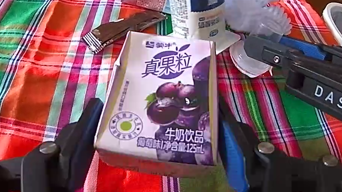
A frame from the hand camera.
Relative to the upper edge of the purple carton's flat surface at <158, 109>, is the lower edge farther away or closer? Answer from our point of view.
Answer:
closer
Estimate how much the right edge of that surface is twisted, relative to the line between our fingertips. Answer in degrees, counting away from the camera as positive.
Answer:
0
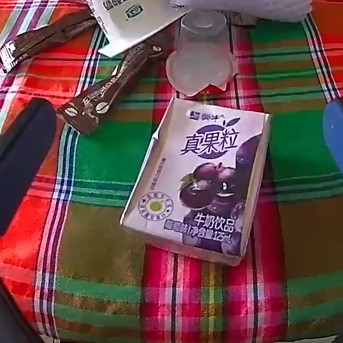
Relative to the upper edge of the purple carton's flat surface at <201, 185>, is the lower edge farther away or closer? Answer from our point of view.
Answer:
closer
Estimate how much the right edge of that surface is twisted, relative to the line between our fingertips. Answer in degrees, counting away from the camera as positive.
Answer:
-5
